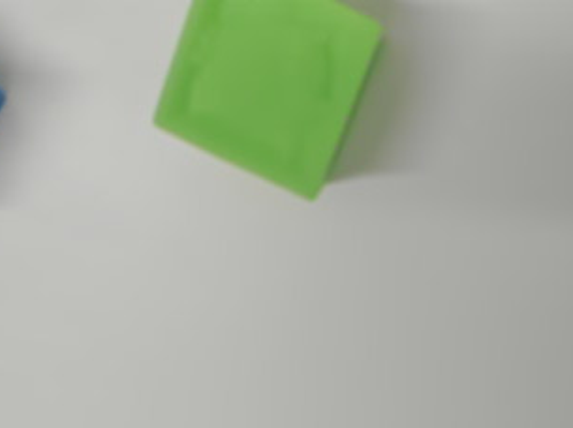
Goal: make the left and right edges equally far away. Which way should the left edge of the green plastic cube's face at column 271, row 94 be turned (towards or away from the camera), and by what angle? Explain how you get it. Normal (right, down, forward): (-0.10, 0.13, -0.99)
Result: turn it towards the camera by 6 degrees
